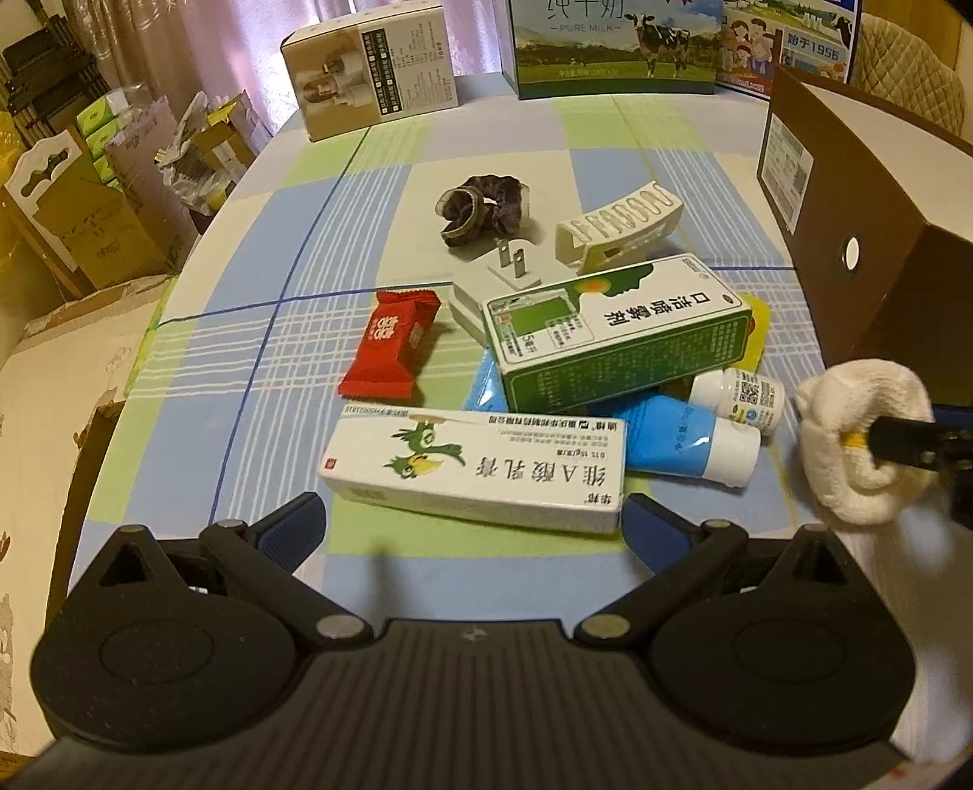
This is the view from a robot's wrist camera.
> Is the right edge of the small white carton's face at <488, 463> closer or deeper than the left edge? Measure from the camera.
Closer
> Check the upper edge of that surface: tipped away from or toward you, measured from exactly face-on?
Away from me
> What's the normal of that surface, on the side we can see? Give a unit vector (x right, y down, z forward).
x=-0.20, y=-0.56, z=-0.80
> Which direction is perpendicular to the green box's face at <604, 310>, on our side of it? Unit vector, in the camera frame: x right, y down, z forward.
x=-0.19, y=-0.69, z=-0.70
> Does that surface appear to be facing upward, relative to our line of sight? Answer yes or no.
Yes
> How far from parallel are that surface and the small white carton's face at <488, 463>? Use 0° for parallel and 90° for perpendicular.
9°
